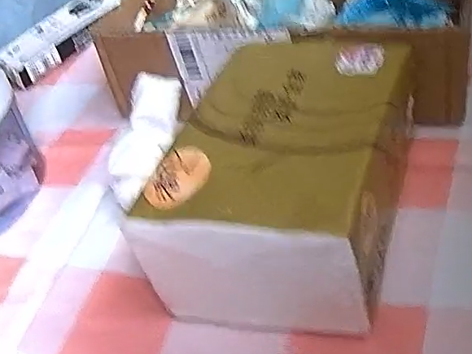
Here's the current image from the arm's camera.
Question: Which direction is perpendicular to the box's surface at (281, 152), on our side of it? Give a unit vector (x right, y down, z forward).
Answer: (-0.25, -0.74, -0.63)

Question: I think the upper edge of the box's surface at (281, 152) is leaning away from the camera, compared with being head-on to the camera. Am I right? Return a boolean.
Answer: true

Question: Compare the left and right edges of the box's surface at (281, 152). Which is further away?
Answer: left

